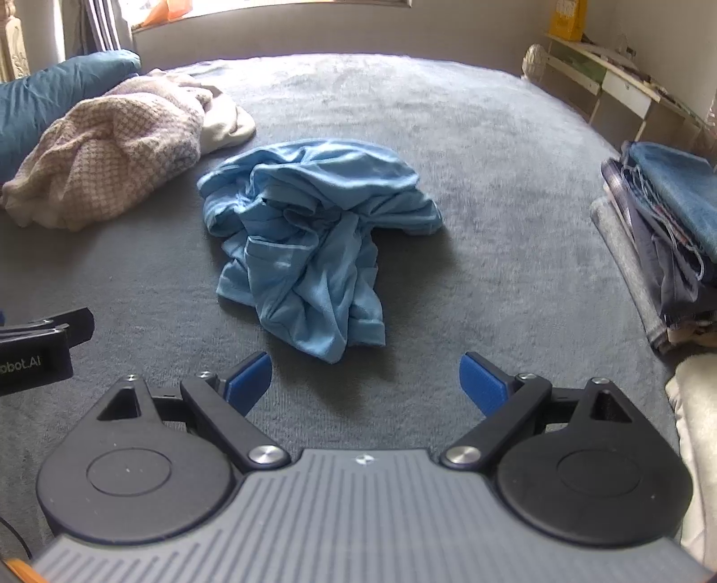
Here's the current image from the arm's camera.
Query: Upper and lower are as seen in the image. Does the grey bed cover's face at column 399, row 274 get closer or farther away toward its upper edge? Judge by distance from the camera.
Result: Farther away.
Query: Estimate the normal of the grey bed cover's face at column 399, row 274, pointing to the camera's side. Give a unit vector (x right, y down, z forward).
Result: x=0.03, y=-0.58, z=-0.81
